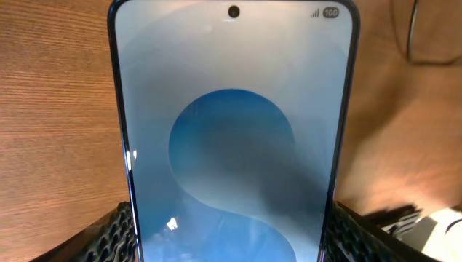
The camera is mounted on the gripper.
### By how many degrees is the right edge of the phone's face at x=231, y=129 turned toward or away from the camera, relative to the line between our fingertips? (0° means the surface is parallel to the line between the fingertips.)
0°.

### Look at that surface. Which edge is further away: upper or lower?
Lower.

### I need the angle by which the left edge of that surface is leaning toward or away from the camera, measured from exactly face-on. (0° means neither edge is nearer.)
0°.

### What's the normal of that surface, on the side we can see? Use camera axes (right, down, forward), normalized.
x=0.00, y=0.28, z=-0.96

